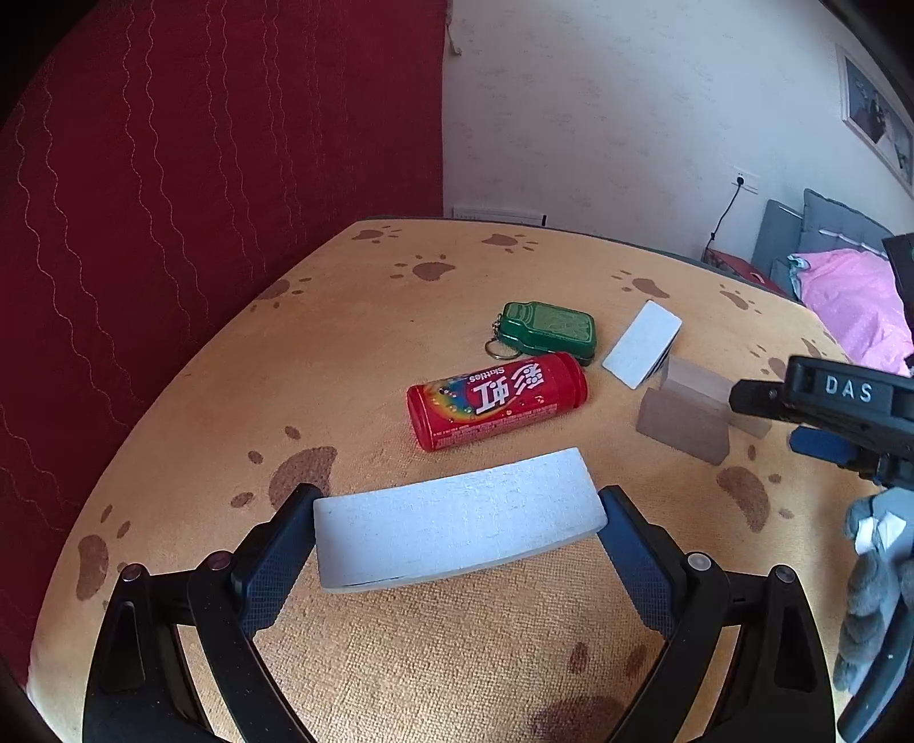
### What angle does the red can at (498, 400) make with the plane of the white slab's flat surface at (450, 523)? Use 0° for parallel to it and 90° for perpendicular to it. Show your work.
Ends: right (584, 373); left (412, 426)
Axis, left to right (right, down, forward): [0.93, -0.25, 0.28]
Other normal: [0.01, -0.63, -0.77]
Result: 3°.

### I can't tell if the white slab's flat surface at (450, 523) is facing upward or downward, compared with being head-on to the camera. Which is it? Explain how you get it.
Normal (right, down, forward): [0.01, -0.63, -0.77]
Result: Upward.

